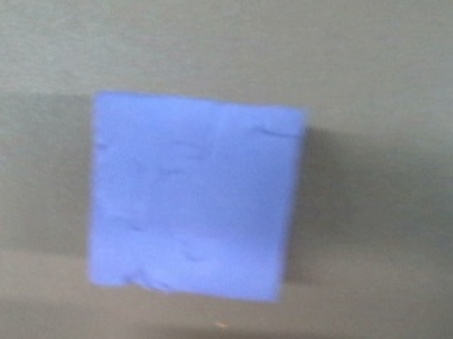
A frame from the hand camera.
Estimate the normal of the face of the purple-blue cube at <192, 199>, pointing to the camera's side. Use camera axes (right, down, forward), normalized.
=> (0.10, 0.05, -0.99)
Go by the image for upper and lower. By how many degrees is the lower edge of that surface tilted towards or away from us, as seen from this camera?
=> Away by 5 deg.
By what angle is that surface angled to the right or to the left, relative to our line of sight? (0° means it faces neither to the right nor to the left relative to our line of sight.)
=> Right by 3 deg.
